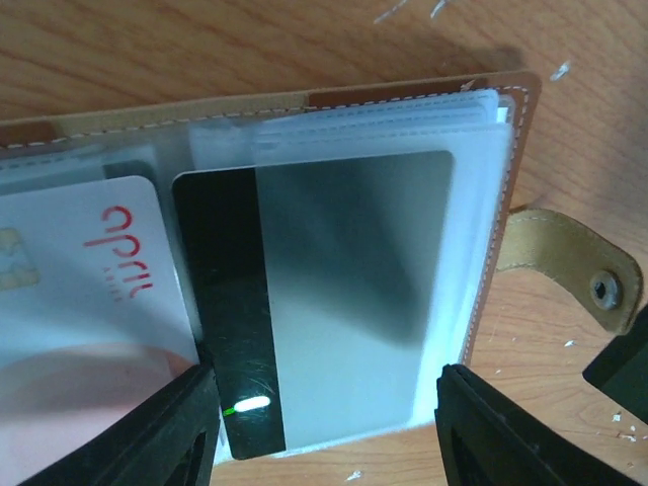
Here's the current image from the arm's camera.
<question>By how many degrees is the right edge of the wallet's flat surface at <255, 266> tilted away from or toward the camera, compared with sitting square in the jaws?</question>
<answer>17 deg away</answer>
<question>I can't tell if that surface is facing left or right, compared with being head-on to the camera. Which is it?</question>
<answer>Right</answer>
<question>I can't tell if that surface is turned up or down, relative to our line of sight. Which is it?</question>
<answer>Down</answer>
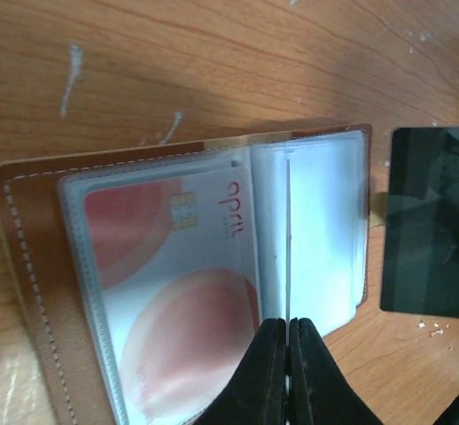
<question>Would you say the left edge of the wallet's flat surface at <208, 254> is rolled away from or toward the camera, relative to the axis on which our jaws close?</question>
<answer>Toward</answer>
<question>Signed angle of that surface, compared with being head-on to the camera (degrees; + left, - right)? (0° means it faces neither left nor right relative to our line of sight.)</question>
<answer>-32</answer>
